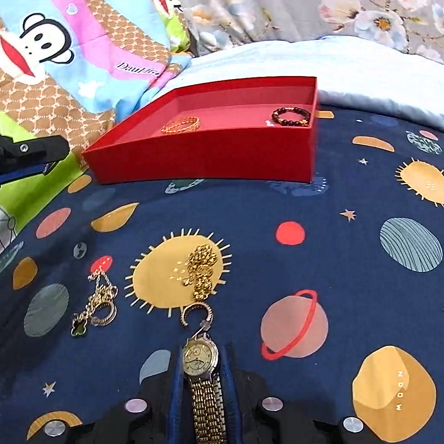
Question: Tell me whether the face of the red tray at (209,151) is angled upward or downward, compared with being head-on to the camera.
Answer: Downward.

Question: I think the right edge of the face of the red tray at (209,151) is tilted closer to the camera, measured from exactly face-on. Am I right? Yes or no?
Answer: Yes.

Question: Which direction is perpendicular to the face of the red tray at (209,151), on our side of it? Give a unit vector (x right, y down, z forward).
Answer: x=-0.32, y=0.67, z=-0.66

